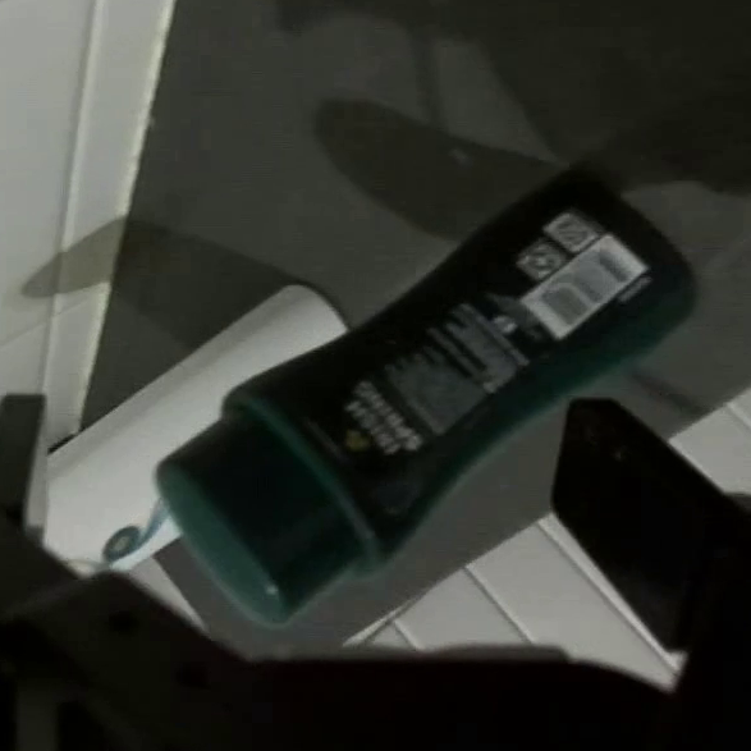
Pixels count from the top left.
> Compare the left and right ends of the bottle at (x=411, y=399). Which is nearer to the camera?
left
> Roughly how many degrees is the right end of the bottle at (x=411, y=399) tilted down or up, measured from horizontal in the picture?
up by 37°
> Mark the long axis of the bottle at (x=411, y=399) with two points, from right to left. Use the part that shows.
(x=646, y=220) and (x=199, y=560)
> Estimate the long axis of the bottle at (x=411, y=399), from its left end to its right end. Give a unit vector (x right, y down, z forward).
(0.67, -0.51, 0.54)
